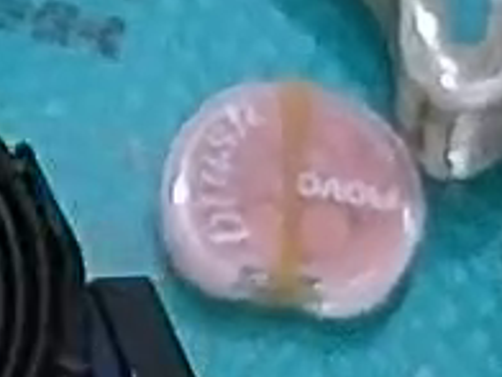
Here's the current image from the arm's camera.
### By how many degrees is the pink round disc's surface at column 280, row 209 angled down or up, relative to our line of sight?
25 deg up.

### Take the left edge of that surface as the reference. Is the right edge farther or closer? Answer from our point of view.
Farther.

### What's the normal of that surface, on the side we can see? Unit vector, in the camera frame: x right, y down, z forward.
(0.16, -0.43, -0.89)

